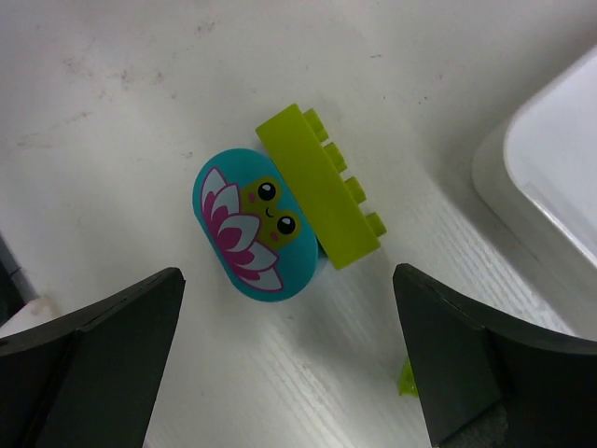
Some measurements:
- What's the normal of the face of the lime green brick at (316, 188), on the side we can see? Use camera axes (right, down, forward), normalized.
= [-0.18, -0.02, -0.98]
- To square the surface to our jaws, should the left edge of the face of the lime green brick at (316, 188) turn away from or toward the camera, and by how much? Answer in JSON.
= {"turn": "toward", "degrees": 10}
